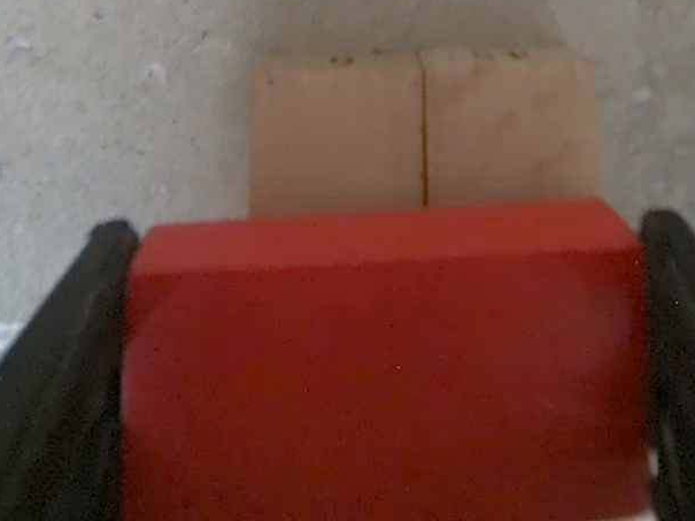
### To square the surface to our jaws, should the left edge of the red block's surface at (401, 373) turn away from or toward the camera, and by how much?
turn it 4 degrees away from the camera

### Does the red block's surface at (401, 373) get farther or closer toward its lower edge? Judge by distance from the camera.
farther

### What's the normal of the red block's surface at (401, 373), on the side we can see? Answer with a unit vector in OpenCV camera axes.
(0.05, 0.35, -0.93)

